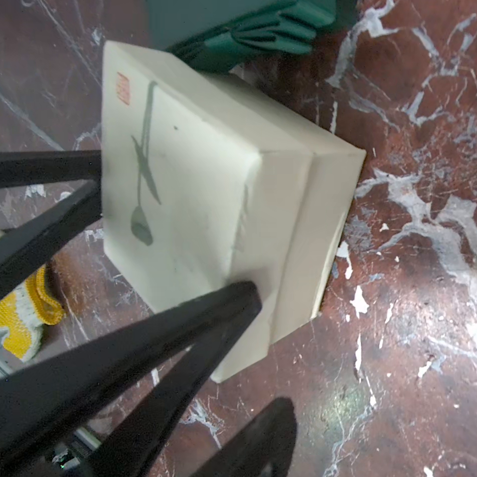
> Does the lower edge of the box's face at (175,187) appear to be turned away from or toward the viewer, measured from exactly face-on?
away
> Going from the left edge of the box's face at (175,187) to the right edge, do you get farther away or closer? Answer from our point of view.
closer
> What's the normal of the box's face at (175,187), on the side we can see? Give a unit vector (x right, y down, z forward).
[-0.83, 0.21, -0.51]
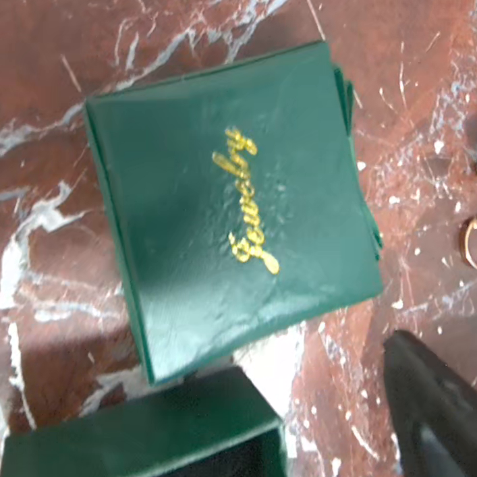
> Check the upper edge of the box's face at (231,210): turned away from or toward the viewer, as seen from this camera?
toward
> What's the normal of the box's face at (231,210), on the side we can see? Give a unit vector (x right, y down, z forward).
[0.37, 0.20, -0.91]
